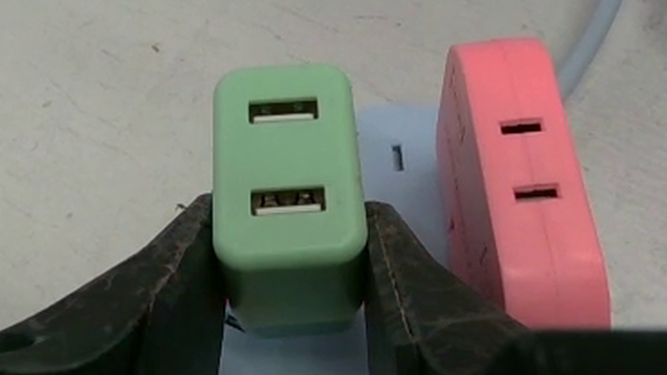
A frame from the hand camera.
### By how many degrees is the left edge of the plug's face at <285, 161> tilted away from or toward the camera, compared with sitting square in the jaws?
0 degrees

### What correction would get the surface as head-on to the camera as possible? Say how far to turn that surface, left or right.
turn it right by 3 degrees

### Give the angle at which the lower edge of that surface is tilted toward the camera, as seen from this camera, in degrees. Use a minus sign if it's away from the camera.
28

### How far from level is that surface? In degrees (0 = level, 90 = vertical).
9 degrees

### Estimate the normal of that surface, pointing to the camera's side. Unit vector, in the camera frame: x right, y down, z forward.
[0.01, -0.43, -0.90]

